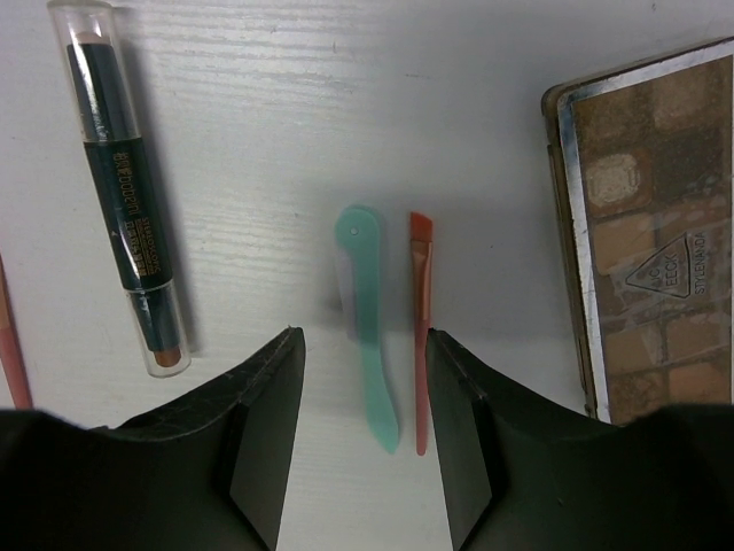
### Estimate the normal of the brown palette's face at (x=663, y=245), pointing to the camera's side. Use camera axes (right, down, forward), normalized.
(-0.04, 0.41, -0.91)

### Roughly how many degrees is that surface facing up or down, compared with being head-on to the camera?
down by 24°

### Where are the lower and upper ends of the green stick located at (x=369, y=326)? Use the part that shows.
(x=385, y=453) and (x=354, y=205)

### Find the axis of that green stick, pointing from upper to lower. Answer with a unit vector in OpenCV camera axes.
(0.11, 0.91, 0.40)

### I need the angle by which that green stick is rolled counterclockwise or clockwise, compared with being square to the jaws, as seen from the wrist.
counterclockwise by 6°

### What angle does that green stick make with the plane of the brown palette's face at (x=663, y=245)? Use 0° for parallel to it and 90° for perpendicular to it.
0°

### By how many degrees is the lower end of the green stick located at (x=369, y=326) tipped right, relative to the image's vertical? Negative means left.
7

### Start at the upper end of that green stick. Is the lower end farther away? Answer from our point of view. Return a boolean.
true

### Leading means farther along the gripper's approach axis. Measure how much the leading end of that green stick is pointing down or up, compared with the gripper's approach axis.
up by 65°

